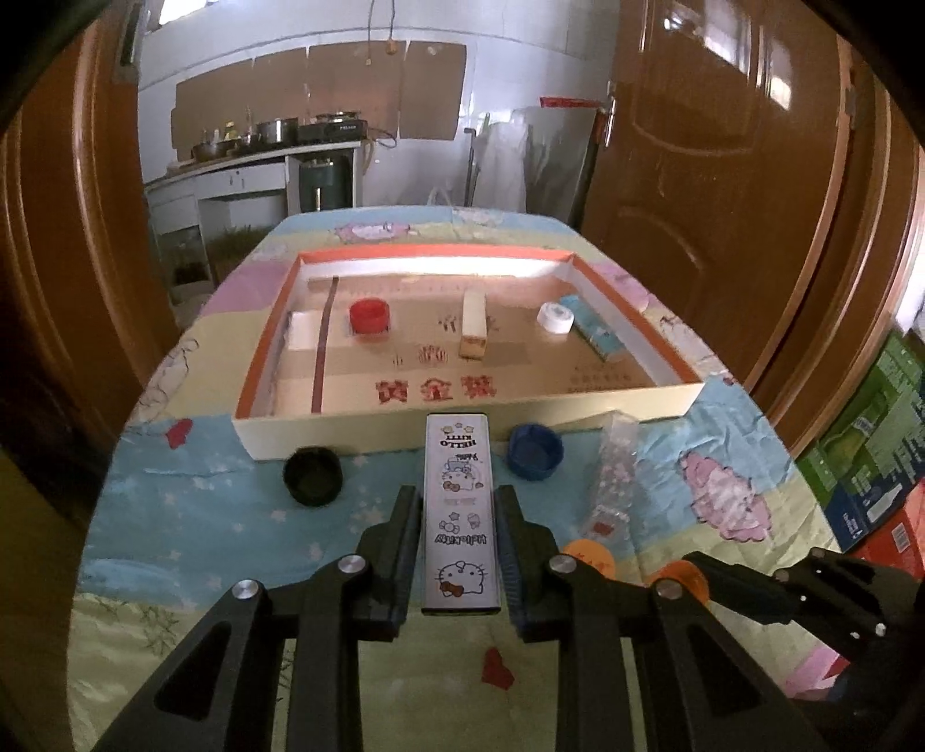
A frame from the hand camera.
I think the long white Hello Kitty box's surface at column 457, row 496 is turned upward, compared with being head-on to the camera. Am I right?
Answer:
Yes.
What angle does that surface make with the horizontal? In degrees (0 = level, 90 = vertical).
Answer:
5°.
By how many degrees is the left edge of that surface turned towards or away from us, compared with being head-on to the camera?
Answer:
Towards by 2°.
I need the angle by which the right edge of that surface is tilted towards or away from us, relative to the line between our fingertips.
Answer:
Away by 2°.
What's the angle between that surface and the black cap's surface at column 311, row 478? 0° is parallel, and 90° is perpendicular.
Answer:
13°.
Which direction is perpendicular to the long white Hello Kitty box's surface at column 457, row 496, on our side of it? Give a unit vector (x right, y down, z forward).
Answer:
(0.05, -0.71, -0.71)
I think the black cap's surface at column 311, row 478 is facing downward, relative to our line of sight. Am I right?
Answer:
No.
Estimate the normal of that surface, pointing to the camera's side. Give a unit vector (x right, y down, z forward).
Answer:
(0.27, -0.65, -0.71)
